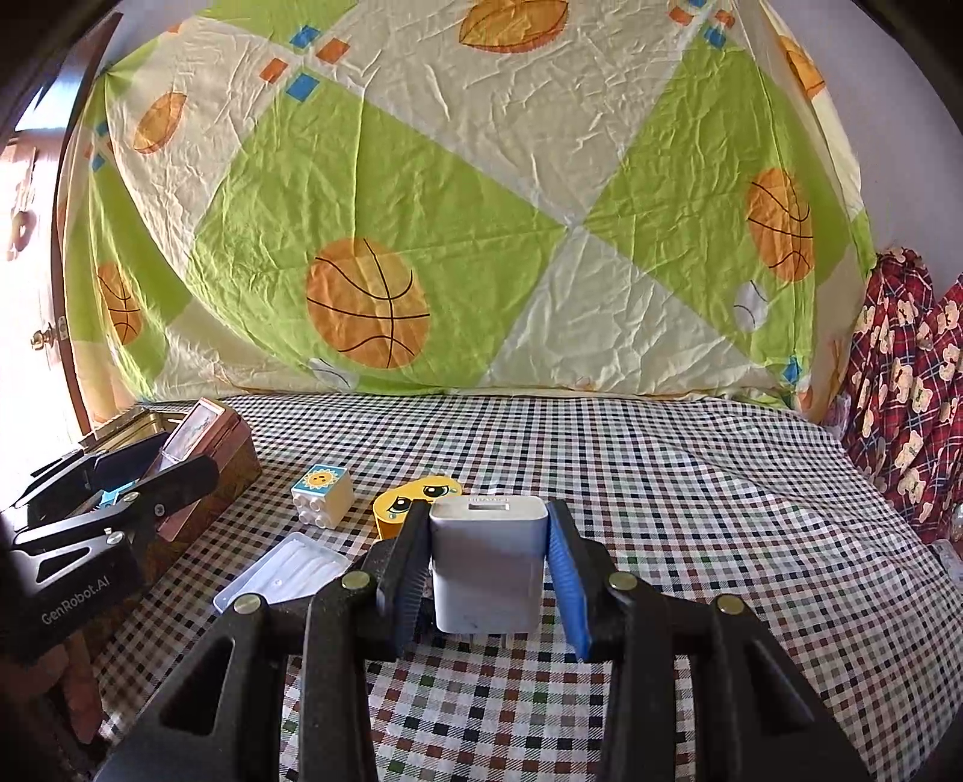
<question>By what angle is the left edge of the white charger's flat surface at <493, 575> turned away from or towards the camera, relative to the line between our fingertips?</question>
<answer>0 degrees</answer>
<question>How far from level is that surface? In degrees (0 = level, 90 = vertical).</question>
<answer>74 degrees</answer>
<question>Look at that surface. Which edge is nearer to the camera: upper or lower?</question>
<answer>upper</answer>
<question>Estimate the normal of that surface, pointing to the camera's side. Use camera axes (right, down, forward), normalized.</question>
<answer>[-0.02, 0.08, -1.00]</answer>
